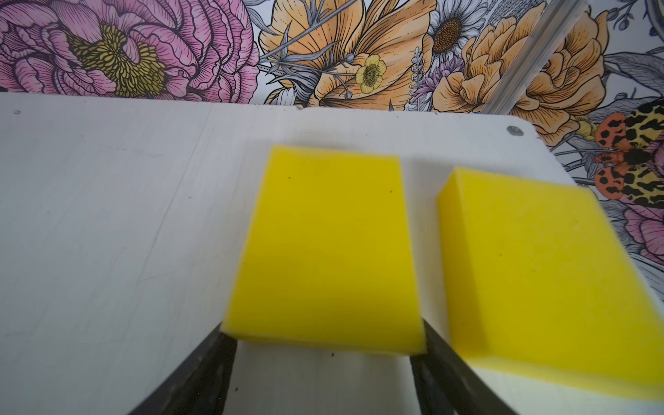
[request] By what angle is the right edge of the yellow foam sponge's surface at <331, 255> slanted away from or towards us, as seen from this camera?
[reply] 5° away from us
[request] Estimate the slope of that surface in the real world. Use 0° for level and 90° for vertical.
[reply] 1°
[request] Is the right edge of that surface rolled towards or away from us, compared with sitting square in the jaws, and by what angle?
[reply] 3° away from us
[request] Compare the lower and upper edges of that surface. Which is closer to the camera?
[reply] the lower edge
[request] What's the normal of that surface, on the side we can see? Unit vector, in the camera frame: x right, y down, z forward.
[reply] x=0.08, y=-0.54, z=-0.84
